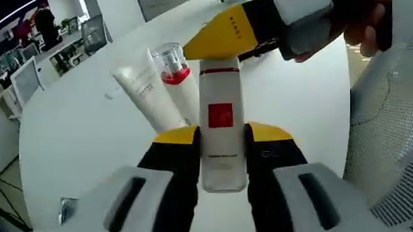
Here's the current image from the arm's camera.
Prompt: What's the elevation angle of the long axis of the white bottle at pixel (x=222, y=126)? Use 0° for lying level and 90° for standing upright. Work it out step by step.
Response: Ends: upper (x=219, y=59); lower (x=224, y=192)
Axis, lower to upper (right, down, forward): x=-0.03, y=-1.00, z=-0.04
Up: x=-0.28, y=-0.65, z=-0.71
Result: 43 degrees

